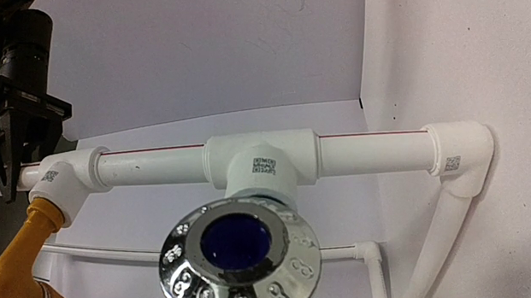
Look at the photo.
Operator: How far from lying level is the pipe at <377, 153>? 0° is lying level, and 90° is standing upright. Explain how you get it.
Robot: Ends: left <319, 157>; right <434, 148>
Axis, right to left (right, down, forward): (-0.99, 0.08, 0.07)
Up: (-0.99, 0.06, 0.14)
Result: 86°
